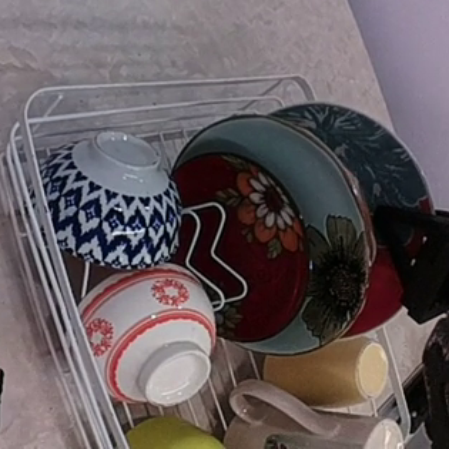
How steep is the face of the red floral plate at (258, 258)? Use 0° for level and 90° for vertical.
87 degrees.

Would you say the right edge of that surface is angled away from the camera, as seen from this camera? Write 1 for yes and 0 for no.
0

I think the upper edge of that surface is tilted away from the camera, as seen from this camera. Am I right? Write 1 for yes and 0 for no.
0

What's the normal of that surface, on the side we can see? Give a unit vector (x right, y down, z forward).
(-0.65, 0.15, -0.74)

